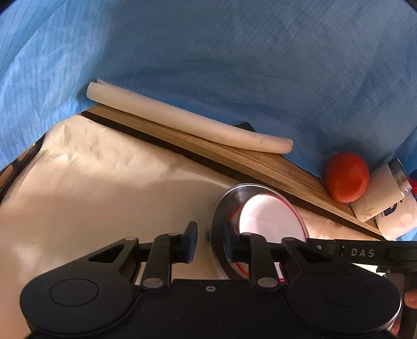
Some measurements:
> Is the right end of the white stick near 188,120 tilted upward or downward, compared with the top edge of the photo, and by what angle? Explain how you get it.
Ends: right 288,158; left 86,93
Result: Downward by 18°.
